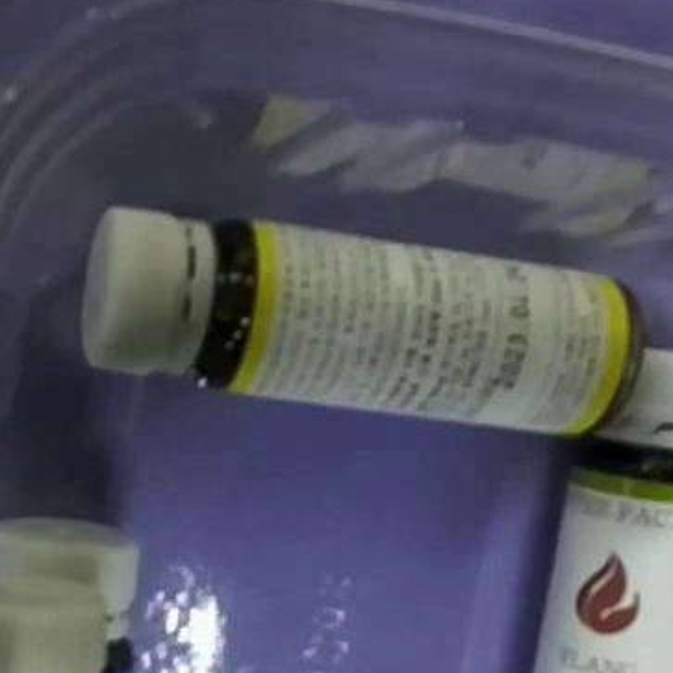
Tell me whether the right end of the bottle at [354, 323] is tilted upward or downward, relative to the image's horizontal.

Downward

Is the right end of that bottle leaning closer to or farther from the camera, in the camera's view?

Farther from the camera

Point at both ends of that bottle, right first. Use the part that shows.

[637, 366] and [85, 282]

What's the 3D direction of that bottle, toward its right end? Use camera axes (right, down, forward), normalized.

x=0.90, y=0.15, z=0.40

